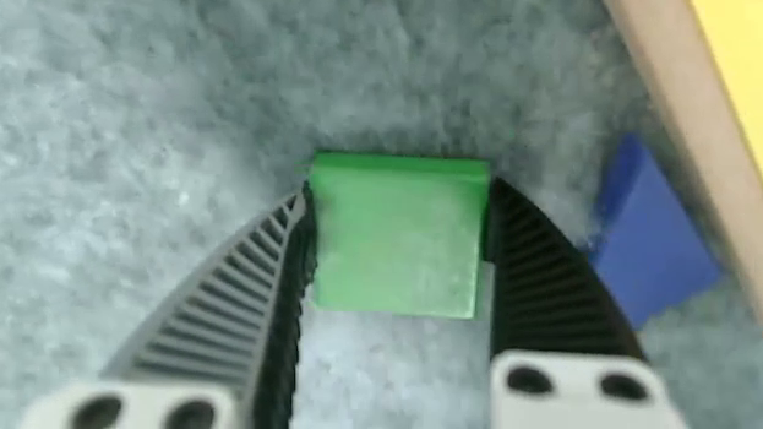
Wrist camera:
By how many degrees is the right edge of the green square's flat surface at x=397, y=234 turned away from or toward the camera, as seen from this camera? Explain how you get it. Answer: Normal (right, down, forward): (-0.05, 0.53, -0.84)
Result: 2 degrees toward
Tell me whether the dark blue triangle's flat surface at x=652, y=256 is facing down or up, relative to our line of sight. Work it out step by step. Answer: Normal (right, down, forward): (0.12, 0.60, -0.79)
Result: Down
